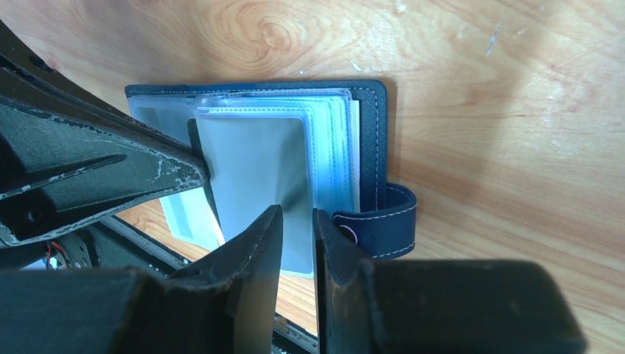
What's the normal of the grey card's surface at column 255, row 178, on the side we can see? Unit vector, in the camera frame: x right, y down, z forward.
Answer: [-0.32, 0.40, -0.86]
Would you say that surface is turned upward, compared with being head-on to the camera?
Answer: No
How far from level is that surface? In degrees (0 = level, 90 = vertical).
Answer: 10°
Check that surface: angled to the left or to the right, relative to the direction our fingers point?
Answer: Left
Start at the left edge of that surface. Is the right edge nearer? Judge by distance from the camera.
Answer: Yes
